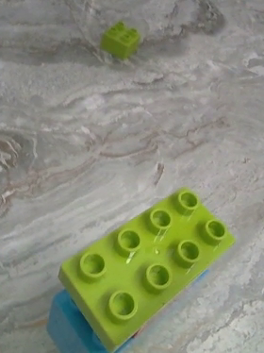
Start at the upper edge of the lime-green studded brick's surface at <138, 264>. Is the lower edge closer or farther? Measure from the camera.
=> closer
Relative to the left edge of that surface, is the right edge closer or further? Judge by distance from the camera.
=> further
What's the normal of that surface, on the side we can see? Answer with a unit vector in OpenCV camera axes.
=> [0.24, -0.58, -0.78]
